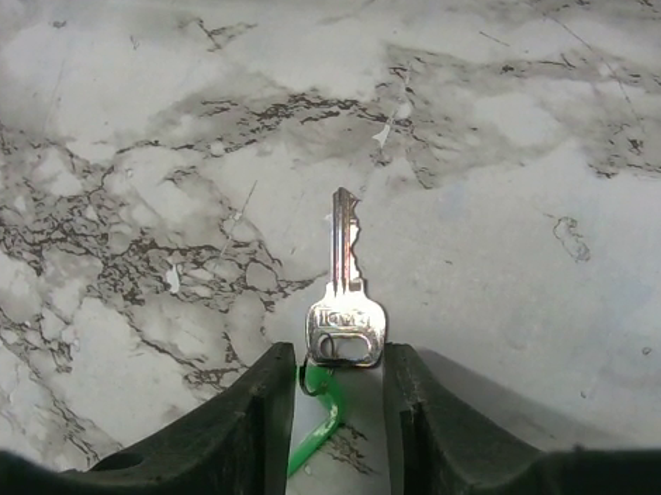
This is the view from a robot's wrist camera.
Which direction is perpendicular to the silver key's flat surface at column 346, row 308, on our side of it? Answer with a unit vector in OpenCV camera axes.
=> x=-0.45, y=-0.16, z=-0.88
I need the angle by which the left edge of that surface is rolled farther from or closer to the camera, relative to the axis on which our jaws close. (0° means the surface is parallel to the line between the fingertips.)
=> farther by 24 degrees
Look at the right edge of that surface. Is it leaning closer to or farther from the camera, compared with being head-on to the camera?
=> closer
